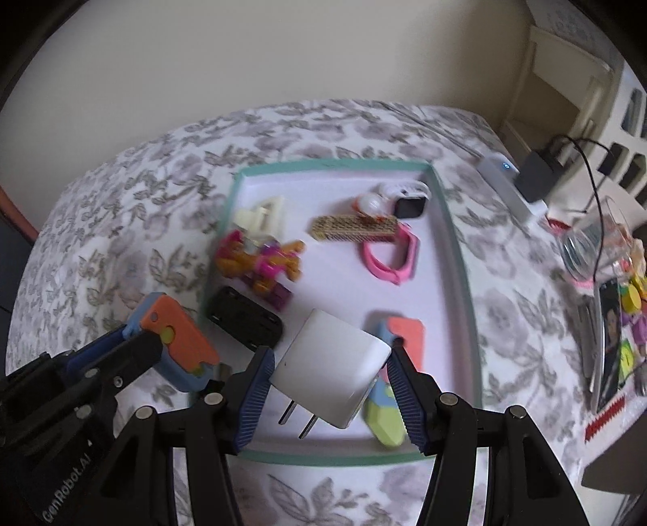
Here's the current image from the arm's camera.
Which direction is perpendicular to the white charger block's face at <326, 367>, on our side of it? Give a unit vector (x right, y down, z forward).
[-0.19, -0.50, -0.84]

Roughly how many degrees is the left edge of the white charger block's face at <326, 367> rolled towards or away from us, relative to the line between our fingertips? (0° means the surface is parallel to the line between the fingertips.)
Away by 10°.

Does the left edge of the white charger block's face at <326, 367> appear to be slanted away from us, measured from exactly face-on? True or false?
True.

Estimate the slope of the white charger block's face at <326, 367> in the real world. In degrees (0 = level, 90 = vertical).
7°.

